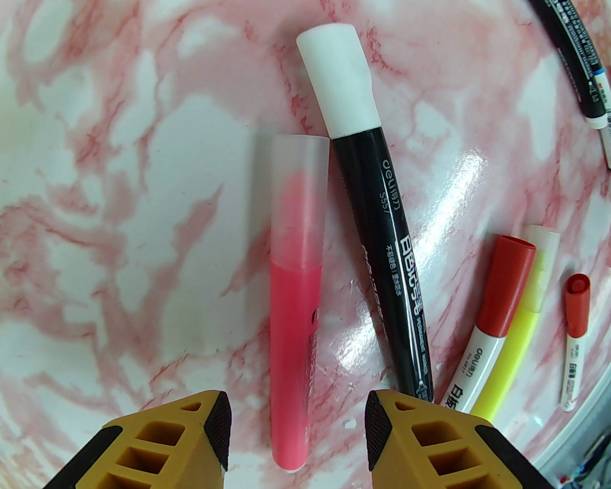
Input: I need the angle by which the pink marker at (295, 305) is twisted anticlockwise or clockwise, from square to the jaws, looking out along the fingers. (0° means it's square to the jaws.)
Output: Clockwise by 2°
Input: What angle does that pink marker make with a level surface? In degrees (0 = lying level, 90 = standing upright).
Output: 3°
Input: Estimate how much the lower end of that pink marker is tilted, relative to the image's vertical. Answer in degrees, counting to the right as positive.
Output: -3
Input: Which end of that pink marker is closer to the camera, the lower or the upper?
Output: Upper
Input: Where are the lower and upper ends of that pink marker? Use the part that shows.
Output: (287, 471) and (302, 135)
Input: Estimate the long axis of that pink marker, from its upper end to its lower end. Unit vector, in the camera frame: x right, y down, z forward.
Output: (-0.05, 0.97, 0.23)
